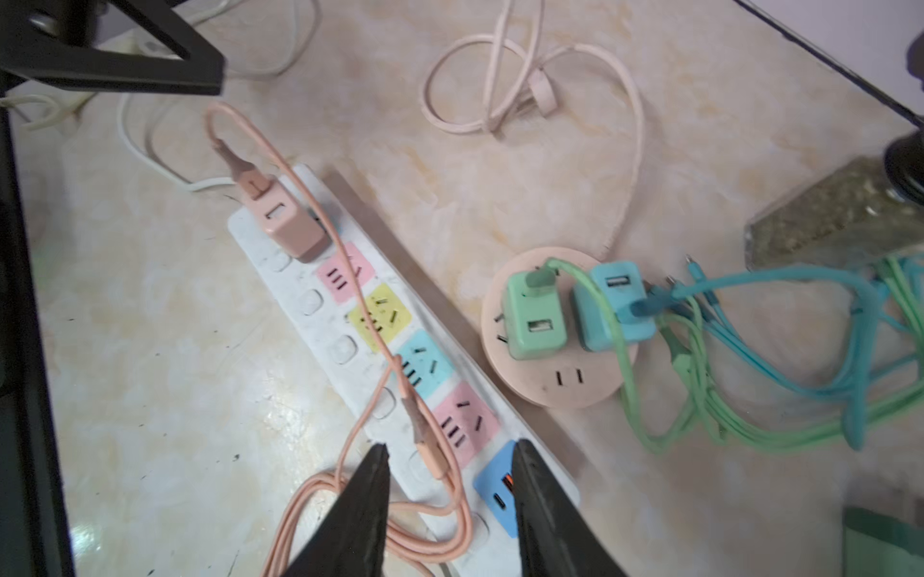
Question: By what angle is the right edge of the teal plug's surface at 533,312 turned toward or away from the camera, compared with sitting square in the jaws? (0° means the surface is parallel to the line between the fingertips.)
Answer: 7° toward the camera

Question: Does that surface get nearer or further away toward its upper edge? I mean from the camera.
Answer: further away

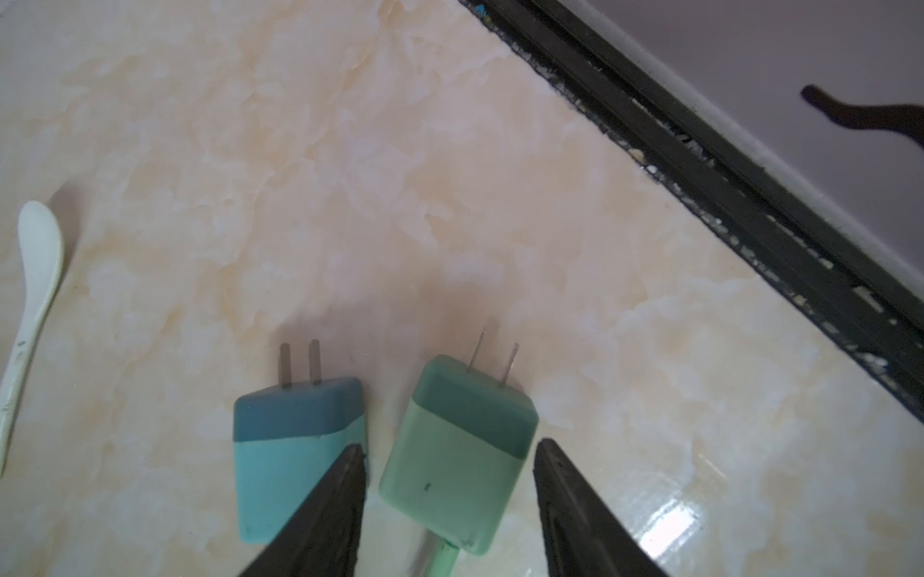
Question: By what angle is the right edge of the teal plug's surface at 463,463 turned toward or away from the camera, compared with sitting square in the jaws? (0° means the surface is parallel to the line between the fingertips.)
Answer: 9° toward the camera

